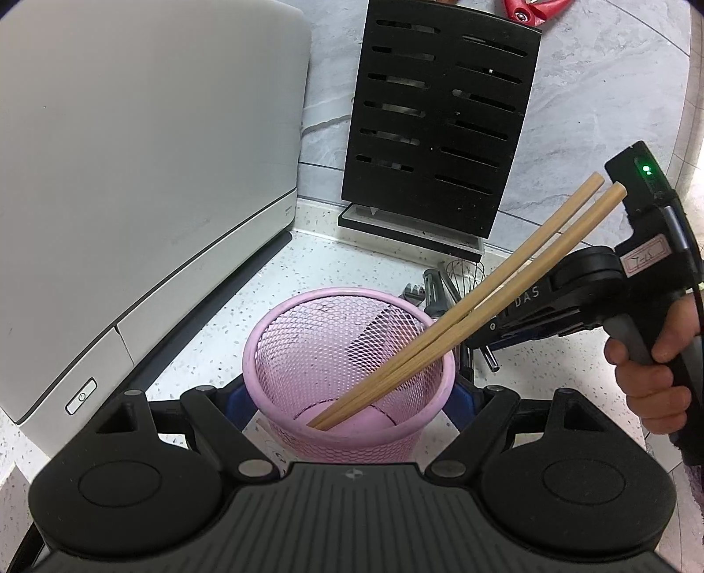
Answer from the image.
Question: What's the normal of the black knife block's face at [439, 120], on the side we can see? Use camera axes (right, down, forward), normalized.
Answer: (-0.30, 0.53, -0.79)

